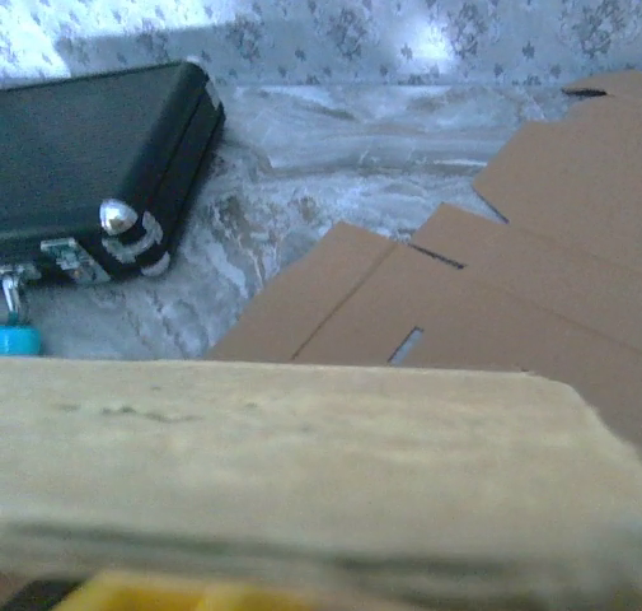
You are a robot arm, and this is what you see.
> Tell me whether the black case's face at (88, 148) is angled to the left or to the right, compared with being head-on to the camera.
Left.
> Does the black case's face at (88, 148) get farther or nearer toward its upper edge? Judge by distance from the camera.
Farther.
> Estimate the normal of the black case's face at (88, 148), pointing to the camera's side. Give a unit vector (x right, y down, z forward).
[-0.29, -0.58, -0.76]
